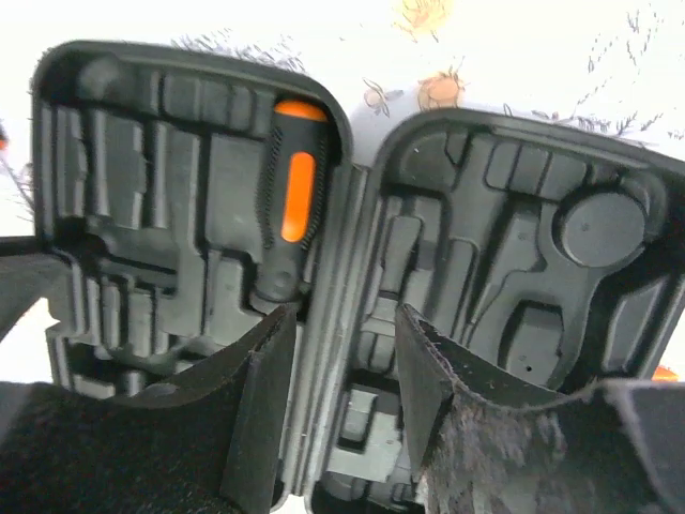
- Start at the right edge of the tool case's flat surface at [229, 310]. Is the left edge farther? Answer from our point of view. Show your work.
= Normal (right, down, forward): (-0.09, 0.29, -0.95)
Result: Yes
